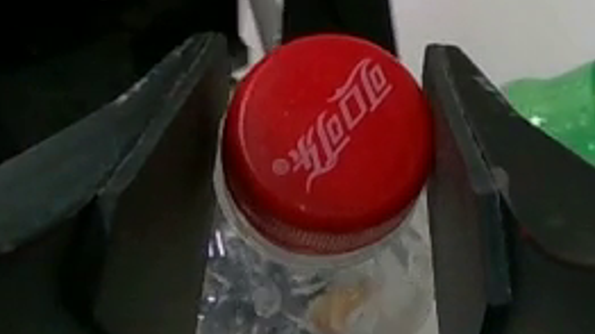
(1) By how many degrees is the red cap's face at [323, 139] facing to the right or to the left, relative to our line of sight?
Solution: 3° right.
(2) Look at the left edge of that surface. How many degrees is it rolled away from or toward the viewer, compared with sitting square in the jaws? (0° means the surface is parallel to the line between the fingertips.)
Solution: 5° toward.
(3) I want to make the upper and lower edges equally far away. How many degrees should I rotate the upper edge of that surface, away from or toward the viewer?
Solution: Turn it 21° toward the viewer.
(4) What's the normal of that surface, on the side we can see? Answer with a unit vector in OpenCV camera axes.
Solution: (0.03, -0.33, -0.94)
